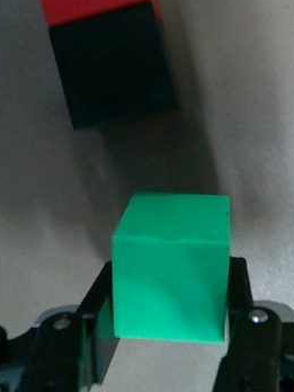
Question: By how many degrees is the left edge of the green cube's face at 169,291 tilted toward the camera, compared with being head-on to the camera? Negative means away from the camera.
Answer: -7

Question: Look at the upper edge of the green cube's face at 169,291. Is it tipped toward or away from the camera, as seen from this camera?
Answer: Toward the camera.

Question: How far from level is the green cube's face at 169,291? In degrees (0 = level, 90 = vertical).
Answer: 5 degrees.

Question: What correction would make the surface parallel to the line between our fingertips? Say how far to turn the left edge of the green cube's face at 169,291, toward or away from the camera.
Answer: Turn it 3 degrees toward the camera.

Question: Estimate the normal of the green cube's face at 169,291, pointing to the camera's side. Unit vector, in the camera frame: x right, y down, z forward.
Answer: [-0.16, 0.24, -0.96]

